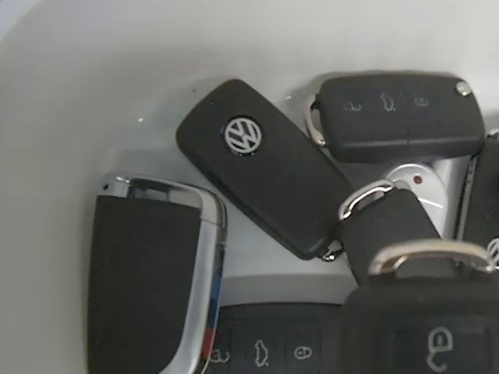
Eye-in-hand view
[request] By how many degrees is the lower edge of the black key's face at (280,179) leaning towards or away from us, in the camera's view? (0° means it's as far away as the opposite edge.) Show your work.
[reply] Normal (right, down, forward): x=-0.03, y=-0.22, z=-0.97
Result: 13 deg towards.
